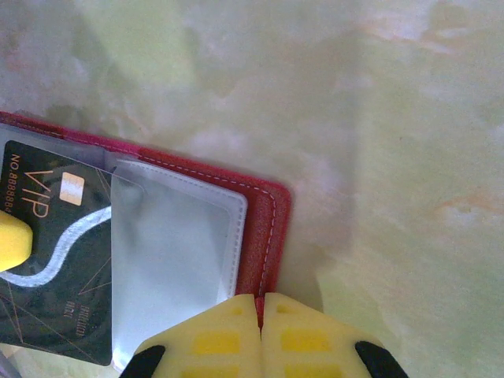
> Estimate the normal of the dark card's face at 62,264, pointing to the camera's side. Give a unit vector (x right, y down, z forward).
(-0.20, 0.23, -0.95)
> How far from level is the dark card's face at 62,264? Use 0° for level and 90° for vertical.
17°
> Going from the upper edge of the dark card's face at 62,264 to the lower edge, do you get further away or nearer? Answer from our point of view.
further away
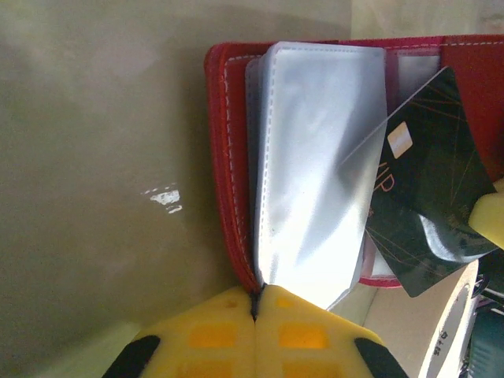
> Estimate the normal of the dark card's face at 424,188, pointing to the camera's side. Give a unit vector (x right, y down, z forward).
(0.21, 0.42, -0.88)
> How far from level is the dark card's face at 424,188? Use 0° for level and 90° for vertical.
31°
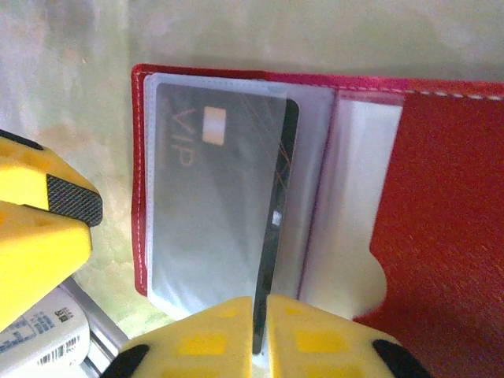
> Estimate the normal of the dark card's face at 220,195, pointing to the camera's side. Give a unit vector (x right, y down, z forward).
(-0.53, 0.18, -0.83)
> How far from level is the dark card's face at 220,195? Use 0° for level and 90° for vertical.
3°
